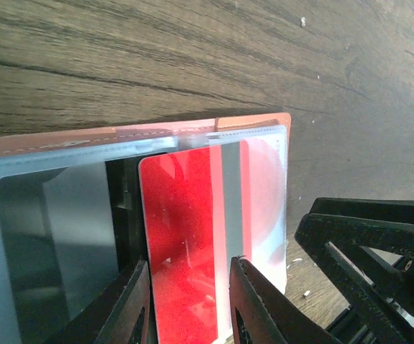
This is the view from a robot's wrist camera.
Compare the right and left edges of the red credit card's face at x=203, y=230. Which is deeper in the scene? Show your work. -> Normal (right, down, forward): [0.70, 0.10, -0.70]
Result: right
